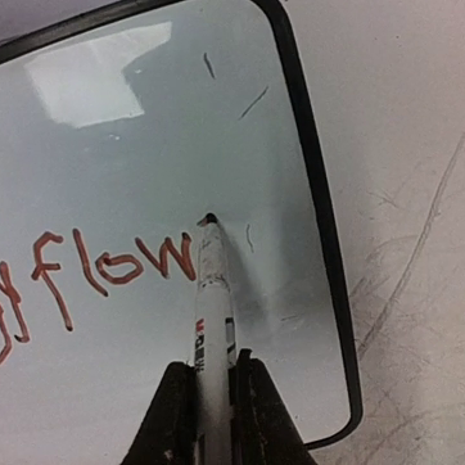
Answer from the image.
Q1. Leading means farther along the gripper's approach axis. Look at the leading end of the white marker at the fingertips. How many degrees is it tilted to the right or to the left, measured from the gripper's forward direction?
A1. 0°

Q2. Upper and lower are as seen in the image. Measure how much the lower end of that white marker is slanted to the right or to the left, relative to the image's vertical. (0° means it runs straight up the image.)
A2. 0°

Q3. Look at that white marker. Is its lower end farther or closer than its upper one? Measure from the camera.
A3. closer

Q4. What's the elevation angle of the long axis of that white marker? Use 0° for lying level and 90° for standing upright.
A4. 31°

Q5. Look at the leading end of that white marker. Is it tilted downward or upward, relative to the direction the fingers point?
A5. downward

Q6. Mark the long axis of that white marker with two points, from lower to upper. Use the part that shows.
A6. (214, 464) and (213, 213)

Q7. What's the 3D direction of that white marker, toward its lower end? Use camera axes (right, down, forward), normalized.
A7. (0.04, 0.46, -0.89)

